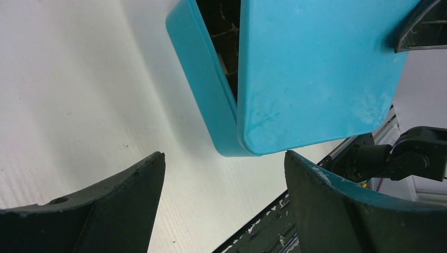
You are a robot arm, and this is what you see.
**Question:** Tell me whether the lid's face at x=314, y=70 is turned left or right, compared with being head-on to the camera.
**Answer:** right

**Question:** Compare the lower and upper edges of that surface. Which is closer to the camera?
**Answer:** upper

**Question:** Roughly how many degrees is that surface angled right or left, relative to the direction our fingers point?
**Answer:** right by 22 deg

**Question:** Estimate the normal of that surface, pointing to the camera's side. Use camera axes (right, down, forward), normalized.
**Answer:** x=0.32, y=0.31, z=-0.89

